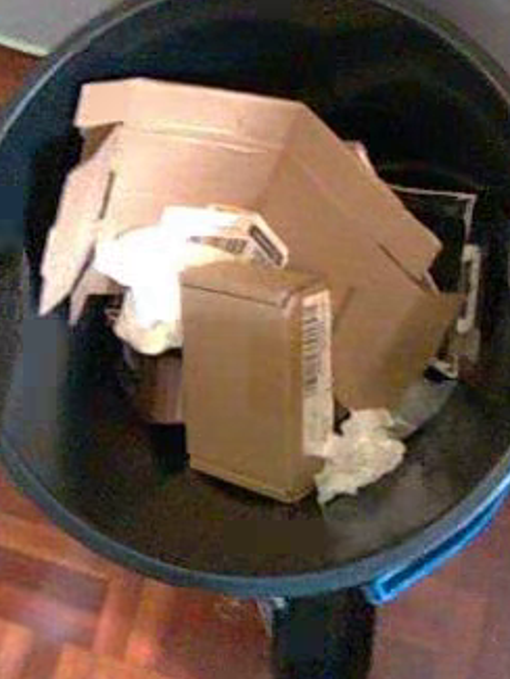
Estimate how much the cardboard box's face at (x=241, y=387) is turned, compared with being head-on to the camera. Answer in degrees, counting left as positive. 31
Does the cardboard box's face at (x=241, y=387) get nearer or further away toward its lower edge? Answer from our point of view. Further away.
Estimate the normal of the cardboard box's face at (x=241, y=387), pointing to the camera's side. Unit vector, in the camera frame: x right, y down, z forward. x=-0.49, y=0.23, z=-0.84
